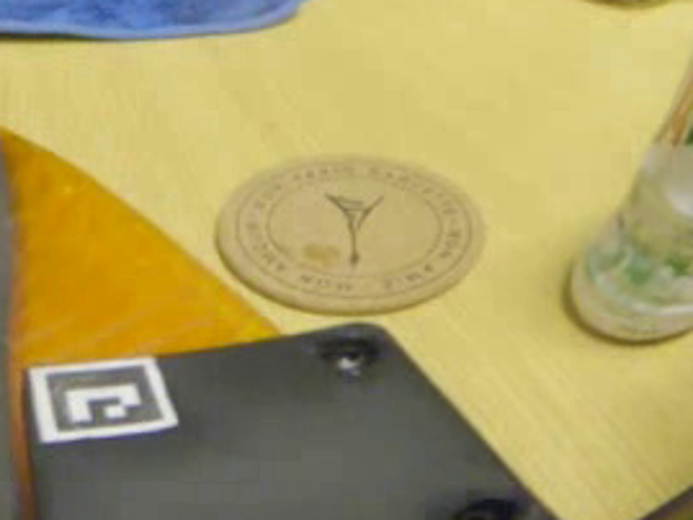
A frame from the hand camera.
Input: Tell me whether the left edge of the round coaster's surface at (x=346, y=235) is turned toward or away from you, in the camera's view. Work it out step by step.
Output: Normal (right, down, forward): x=0.19, y=-0.70, z=-0.69
Result: Toward.
